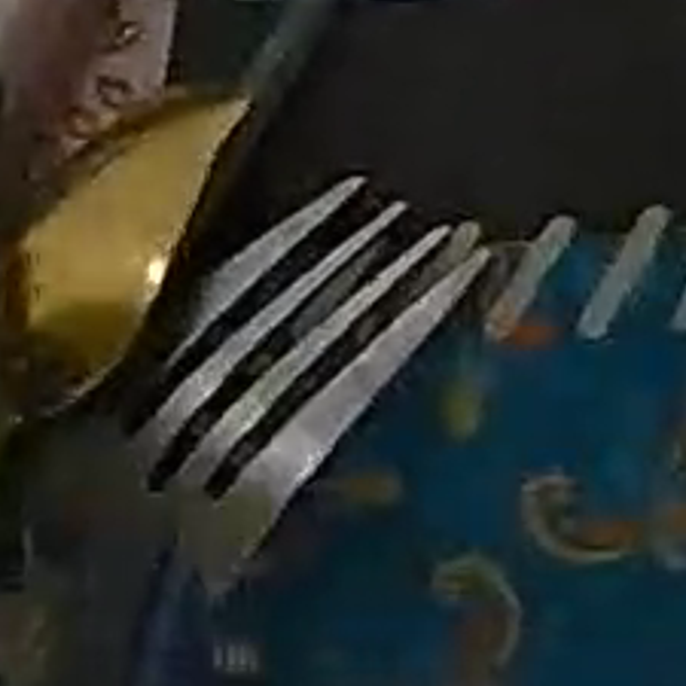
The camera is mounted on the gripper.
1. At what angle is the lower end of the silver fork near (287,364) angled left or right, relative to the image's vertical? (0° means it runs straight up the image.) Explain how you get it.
Ends: lower (151,539); upper (423,188)
Result: 38° left
